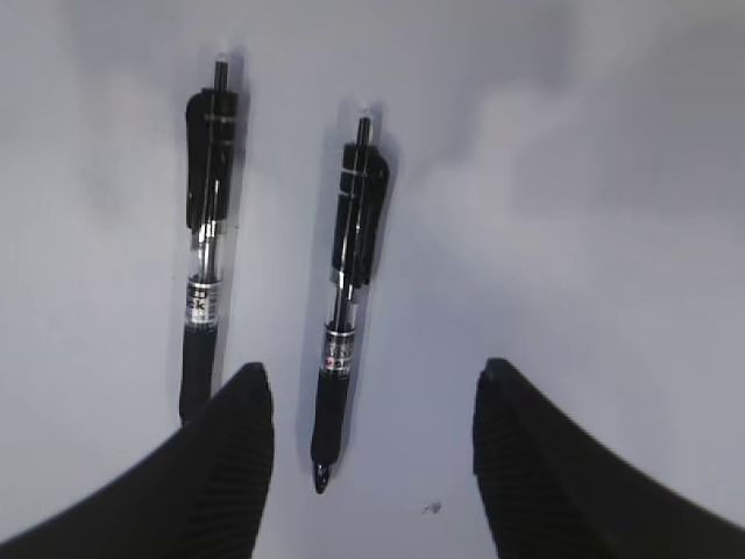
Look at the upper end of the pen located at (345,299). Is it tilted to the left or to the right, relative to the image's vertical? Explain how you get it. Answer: Ends: upper (372,116); lower (317,493)
Result: Right
